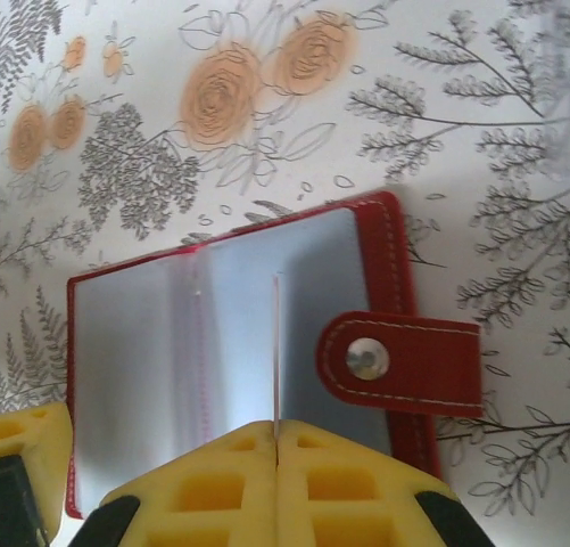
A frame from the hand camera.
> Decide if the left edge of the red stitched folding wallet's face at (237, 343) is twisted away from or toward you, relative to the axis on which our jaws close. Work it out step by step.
Normal (right, down, forward): (-0.53, -0.11, -0.84)
Line between the fingertips: (1.00, -0.02, 0.03)
Result: away
